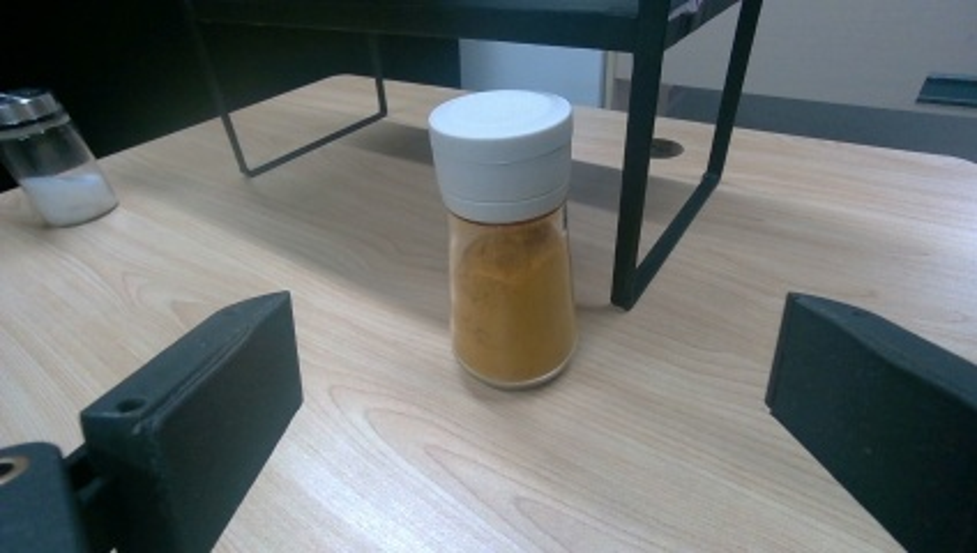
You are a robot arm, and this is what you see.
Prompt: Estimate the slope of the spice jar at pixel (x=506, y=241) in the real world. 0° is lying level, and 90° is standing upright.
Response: 89 degrees

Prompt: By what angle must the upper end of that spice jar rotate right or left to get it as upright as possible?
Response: Turn it 1 degree right

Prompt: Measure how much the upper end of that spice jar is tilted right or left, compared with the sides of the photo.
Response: 4 degrees left

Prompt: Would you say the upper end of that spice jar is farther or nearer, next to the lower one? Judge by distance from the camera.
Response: Nearer

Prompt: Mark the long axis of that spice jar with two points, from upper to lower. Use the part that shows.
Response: (x=496, y=91) and (x=516, y=386)

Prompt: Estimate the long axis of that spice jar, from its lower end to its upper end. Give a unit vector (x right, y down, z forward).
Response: [-0.08, -0.80, -0.60]

